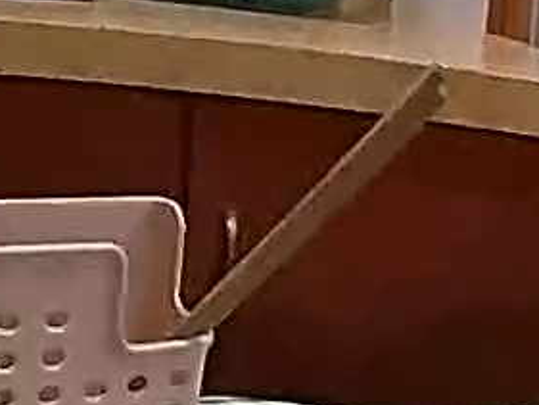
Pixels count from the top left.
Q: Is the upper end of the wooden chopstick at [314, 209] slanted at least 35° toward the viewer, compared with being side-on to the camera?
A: No
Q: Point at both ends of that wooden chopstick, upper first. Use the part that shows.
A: [445, 75] and [179, 341]
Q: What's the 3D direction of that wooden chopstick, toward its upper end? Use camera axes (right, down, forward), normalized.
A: (0.68, -0.67, -0.32)
